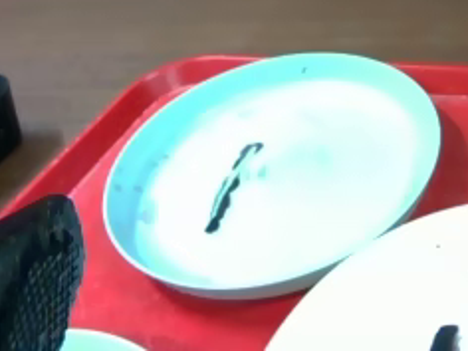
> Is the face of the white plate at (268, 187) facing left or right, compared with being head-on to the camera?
left
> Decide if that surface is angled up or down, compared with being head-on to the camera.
up
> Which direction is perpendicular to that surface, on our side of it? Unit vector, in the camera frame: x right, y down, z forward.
x=-0.27, y=-0.72, z=-0.64
